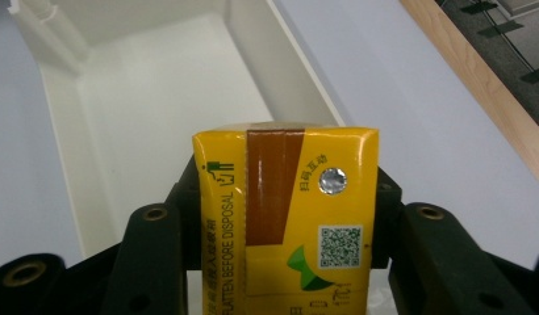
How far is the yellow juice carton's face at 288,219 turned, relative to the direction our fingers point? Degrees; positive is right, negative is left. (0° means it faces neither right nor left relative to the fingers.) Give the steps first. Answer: Normal (right, down, forward): (0.03, 0.10, -0.99)
Fingers: (-0.04, -0.31, 0.95)
Result: 0
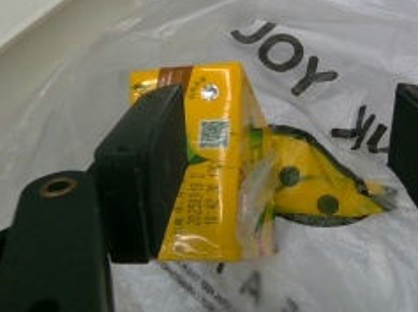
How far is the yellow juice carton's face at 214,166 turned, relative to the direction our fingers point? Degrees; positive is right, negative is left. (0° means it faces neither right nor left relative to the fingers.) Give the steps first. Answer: Normal (right, down, forward): (-0.21, -0.21, -0.95)
Fingers: (0.13, -0.44, 0.89)
Result: -5
